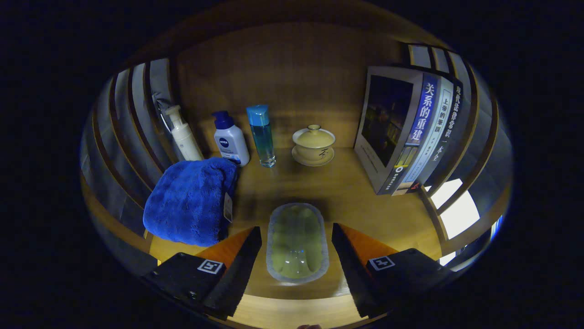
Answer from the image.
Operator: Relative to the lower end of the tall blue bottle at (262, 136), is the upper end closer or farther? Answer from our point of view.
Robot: Closer
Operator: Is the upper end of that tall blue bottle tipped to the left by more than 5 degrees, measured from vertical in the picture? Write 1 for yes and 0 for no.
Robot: 1
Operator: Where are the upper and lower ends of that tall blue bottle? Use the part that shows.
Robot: (256, 105) and (270, 167)
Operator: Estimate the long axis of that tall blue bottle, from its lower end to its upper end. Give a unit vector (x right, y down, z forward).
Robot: (-0.09, -0.78, -0.62)
